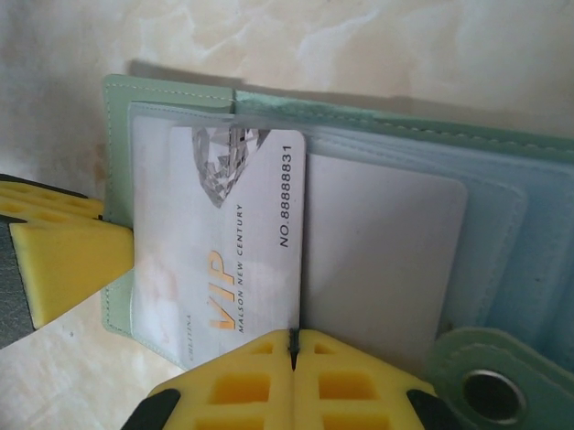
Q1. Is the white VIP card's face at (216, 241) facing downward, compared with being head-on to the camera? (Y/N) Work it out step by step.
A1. Normal (right, down, forward): [-0.60, 0.17, -0.78]
Result: Y

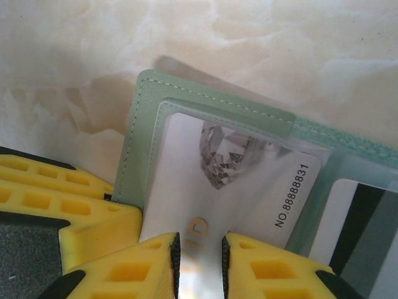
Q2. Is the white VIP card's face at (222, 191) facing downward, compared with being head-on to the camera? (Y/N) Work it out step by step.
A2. Normal (right, down, forward): [-0.22, 0.16, -0.96]
Result: Y

